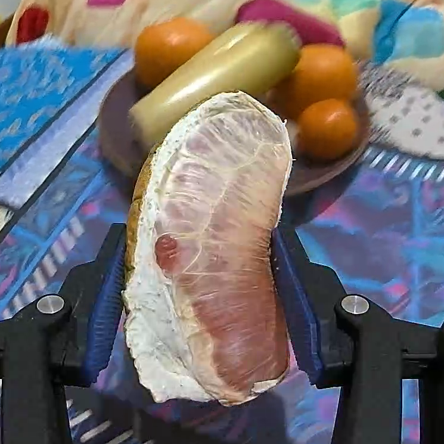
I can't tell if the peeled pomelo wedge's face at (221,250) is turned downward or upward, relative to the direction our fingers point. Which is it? up
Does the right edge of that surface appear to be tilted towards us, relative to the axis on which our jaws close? no
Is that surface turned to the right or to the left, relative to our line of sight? right
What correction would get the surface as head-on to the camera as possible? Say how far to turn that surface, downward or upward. turn it 9 degrees down
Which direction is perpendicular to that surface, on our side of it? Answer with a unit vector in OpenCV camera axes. [0.43, -0.20, -0.88]
